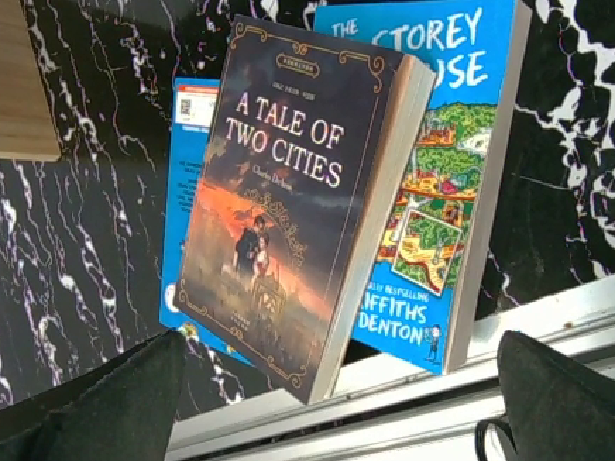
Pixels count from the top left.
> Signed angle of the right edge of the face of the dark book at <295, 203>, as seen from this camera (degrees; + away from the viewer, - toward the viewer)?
-46
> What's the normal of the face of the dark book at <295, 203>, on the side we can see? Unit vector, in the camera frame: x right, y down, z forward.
x=-0.70, y=0.03, z=-0.71
